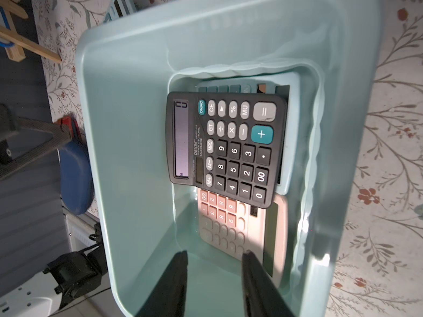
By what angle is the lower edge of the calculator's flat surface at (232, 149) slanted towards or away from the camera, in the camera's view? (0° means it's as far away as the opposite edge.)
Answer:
12 degrees away from the camera.
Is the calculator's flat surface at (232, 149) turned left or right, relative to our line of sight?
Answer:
Left.
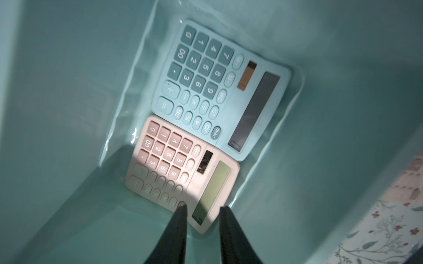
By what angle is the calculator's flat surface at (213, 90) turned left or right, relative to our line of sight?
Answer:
1 degree left.
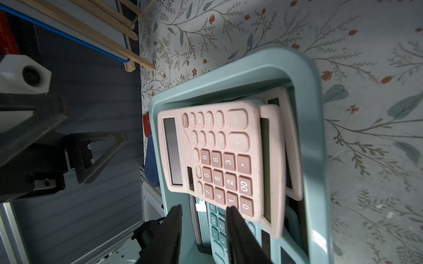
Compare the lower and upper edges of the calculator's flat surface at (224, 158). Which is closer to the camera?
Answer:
The upper edge.
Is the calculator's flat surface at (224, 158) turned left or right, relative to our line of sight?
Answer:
Left.
